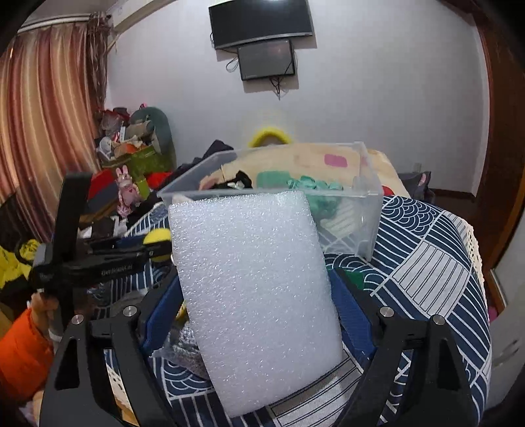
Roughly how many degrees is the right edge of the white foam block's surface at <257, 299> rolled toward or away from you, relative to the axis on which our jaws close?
13° away

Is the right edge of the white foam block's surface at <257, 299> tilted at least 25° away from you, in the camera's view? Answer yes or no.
no

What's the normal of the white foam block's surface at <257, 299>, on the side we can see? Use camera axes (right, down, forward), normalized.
(0.25, -0.39, -0.89)

